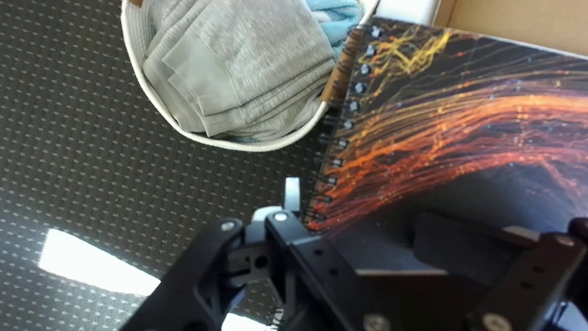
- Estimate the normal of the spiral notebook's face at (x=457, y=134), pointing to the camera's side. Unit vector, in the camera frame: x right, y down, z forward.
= [-0.11, 0.01, -0.99]
